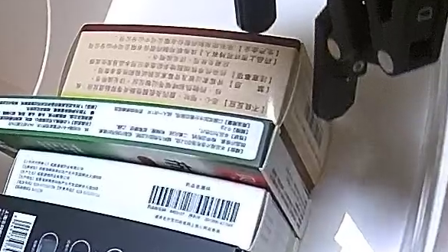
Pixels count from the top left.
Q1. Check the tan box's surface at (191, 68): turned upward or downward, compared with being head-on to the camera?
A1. Up.

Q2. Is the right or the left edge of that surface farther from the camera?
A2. Left.

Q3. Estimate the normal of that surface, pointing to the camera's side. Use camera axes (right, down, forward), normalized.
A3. x=-0.33, y=-0.43, z=-0.84

